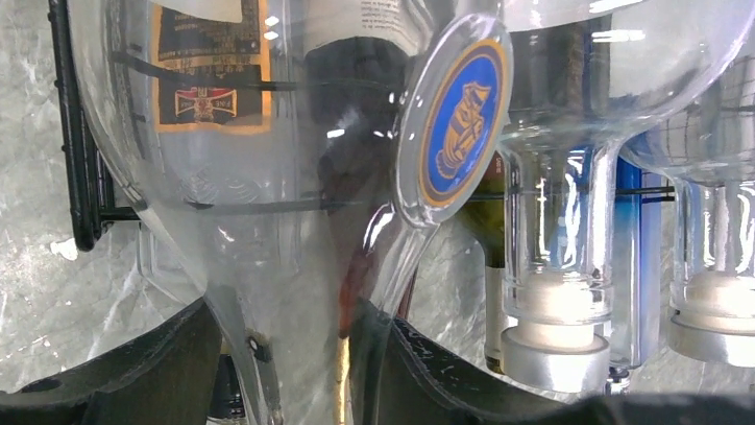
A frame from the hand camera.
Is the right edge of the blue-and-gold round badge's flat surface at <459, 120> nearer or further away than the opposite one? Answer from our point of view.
further away

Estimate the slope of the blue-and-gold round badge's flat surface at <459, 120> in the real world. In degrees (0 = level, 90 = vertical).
13 degrees

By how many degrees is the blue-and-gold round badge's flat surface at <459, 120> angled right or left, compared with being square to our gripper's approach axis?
right by 21 degrees

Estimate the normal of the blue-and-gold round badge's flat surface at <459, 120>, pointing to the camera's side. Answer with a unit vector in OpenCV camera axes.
(0.43, 0.21, -0.88)

